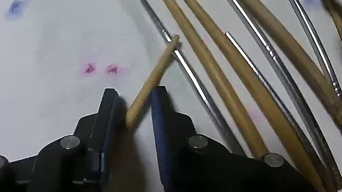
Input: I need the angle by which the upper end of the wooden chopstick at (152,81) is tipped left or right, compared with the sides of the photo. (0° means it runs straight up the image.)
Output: right by 30°
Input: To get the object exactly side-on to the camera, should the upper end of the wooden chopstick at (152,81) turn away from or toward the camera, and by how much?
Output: turn it toward the camera by 13°
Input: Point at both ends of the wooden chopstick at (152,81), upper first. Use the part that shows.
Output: (178,35) and (125,127)
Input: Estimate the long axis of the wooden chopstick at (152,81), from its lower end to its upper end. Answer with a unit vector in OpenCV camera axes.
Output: (0.46, -0.86, 0.21)
